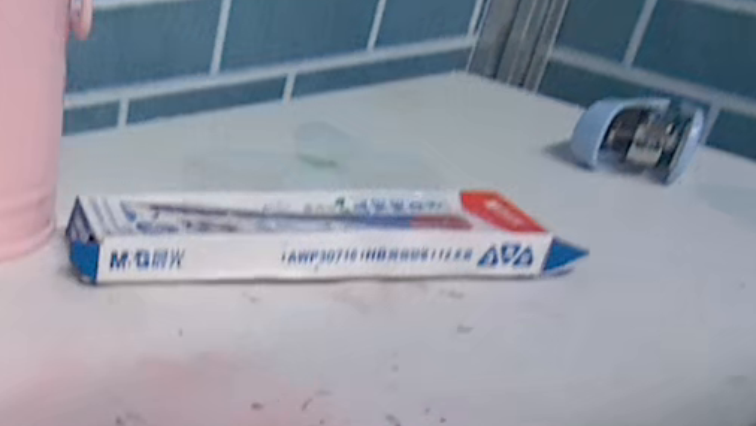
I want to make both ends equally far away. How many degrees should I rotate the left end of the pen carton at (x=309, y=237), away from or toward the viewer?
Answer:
Turn it 25° away from the viewer
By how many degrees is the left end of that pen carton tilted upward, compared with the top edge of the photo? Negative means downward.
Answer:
-1
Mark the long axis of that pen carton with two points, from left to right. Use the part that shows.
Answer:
(x=65, y=242) and (x=588, y=231)
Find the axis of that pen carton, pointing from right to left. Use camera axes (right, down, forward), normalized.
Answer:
(-0.89, -0.06, -0.45)
